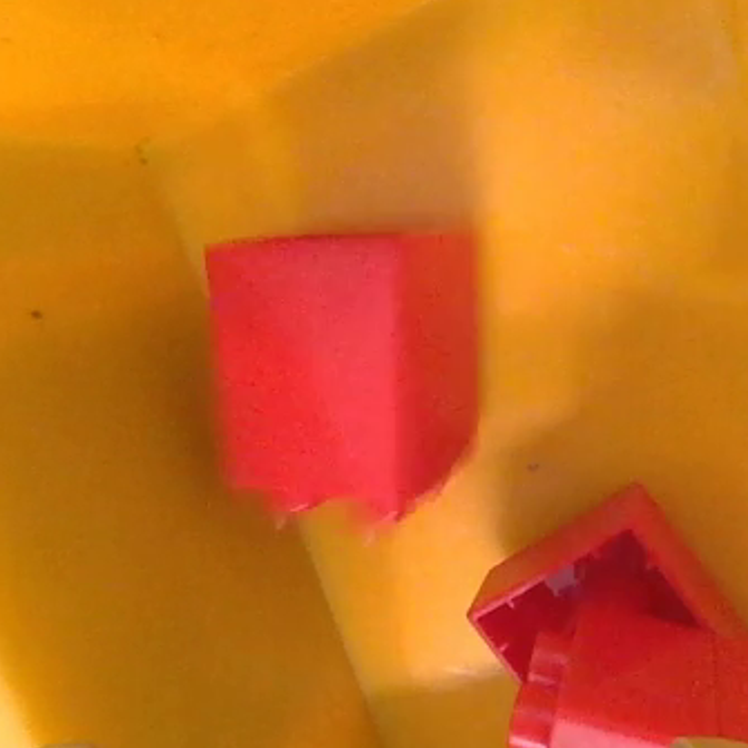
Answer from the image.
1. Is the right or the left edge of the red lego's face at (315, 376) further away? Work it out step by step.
Normal (right, down, forward): x=-0.34, y=0.18, z=-0.92
Result: left
